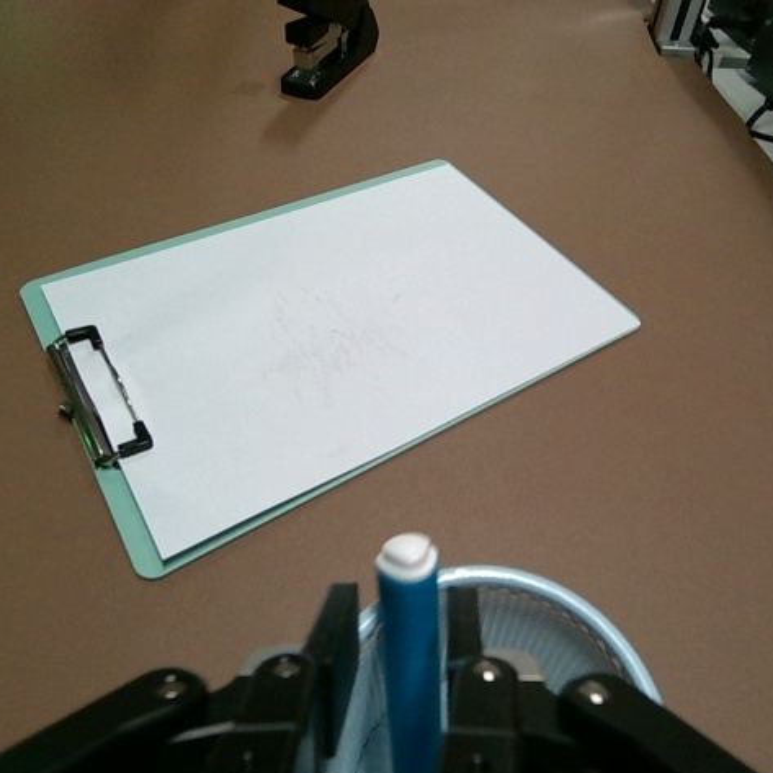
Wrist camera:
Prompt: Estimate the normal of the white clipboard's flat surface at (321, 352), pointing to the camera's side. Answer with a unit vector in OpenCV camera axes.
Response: (0.01, -0.66, -0.75)

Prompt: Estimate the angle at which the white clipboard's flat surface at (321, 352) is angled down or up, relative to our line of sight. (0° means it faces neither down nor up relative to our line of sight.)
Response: 45° up.

